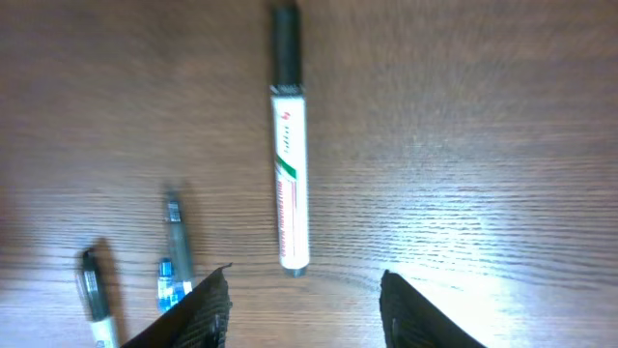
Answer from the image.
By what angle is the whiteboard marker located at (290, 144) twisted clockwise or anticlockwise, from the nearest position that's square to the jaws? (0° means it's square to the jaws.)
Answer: 2 degrees anticlockwise
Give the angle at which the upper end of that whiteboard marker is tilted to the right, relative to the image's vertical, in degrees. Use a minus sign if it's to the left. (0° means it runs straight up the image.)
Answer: -2
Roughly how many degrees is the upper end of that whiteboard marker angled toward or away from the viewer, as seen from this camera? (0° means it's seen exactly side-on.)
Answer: 18 degrees toward the viewer
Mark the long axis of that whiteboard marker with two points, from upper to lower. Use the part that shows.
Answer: (284, 2) and (295, 276)
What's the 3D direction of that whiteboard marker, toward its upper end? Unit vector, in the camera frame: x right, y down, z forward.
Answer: [-0.02, -0.94, -0.34]
